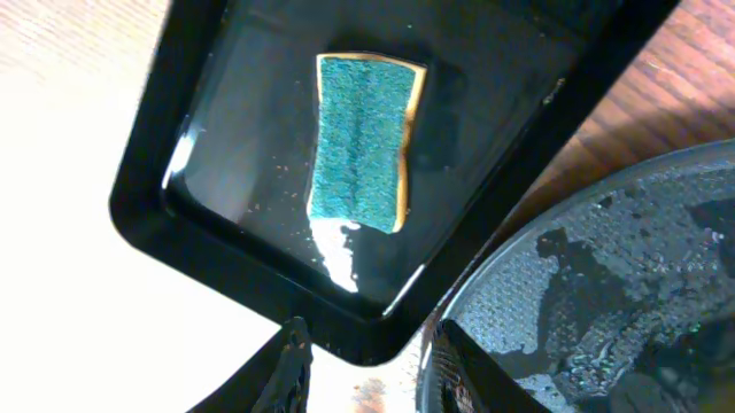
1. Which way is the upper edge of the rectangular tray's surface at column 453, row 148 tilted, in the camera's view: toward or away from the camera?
toward the camera
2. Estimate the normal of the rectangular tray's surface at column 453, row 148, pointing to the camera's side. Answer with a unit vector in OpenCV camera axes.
(-0.12, 0.34, -0.93)
